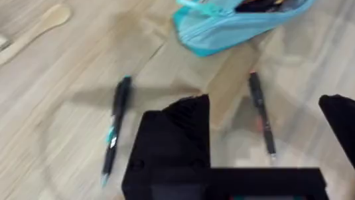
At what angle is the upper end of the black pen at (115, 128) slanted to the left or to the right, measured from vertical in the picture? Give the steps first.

Ends: upper (125, 75); lower (103, 186)
Result: 11° to the right

